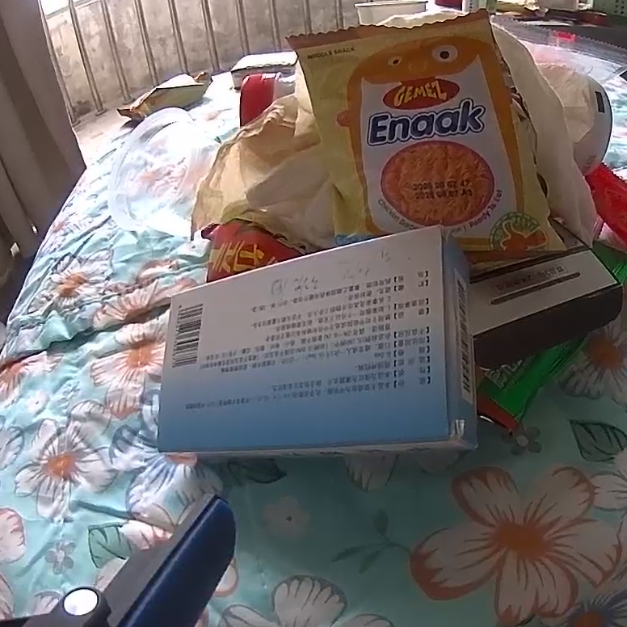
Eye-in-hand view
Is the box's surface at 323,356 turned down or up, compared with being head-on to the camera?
up
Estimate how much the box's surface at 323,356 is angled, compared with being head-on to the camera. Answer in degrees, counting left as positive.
35
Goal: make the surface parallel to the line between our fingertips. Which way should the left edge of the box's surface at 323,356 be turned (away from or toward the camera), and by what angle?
turn it toward the camera by 22°
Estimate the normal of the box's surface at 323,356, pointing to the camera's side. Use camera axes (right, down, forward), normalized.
[-0.56, -0.31, -0.77]
